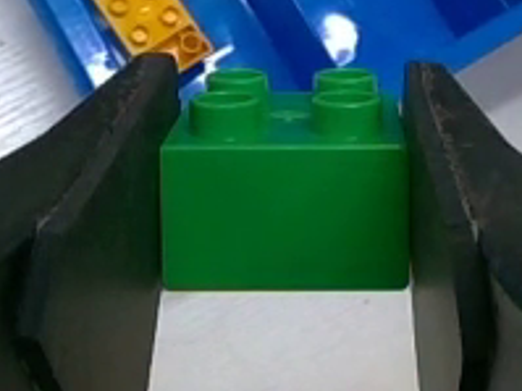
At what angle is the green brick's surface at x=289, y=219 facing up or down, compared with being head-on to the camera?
21° down.

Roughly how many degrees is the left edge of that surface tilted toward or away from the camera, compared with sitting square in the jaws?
2° toward.

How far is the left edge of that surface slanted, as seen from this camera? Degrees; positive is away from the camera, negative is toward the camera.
1

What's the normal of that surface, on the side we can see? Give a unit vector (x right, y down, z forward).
(-0.04, 0.34, -0.94)

